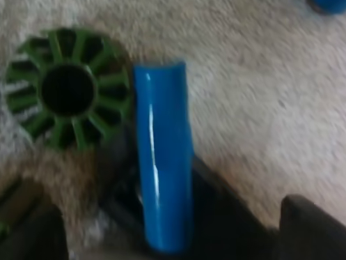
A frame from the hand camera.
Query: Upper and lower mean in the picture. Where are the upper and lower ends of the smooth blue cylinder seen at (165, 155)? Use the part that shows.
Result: (161, 63) and (169, 253)
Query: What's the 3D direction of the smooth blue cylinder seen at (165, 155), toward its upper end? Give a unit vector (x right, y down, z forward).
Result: (-0.03, -0.94, -0.35)
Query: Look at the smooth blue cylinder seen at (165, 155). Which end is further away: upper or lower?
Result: The lower end
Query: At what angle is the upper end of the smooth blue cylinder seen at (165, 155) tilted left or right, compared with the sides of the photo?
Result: 2 deg left
